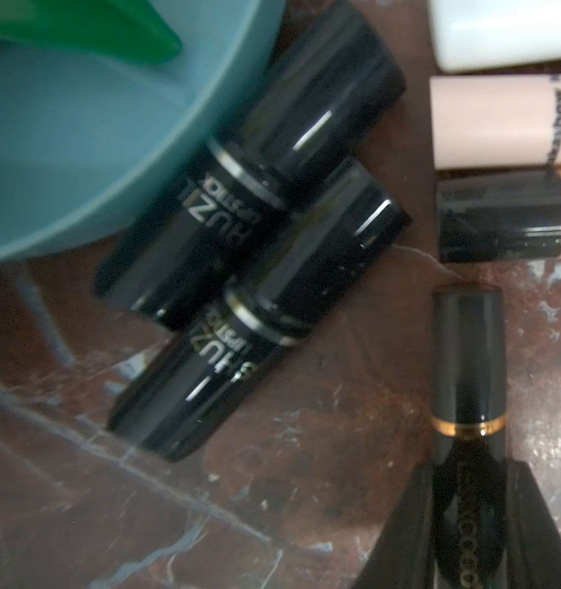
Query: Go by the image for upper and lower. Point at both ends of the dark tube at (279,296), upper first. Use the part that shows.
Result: (382,188) and (136,444)
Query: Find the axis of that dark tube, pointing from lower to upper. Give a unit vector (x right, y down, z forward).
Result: (0.62, -0.70, -0.35)
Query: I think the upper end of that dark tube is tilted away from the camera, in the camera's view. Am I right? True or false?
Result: false
